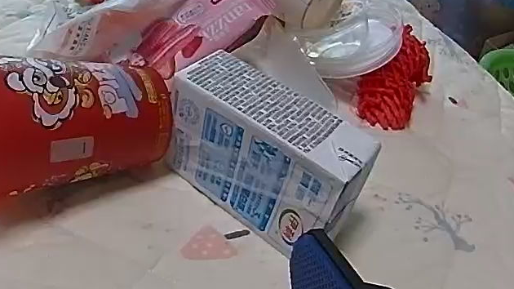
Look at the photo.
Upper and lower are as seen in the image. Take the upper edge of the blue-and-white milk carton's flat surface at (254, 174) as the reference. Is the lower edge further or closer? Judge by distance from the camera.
Further.
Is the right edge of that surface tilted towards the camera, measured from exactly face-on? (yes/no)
Yes.
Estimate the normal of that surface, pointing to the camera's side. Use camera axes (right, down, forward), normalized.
(-0.57, 0.43, -0.70)
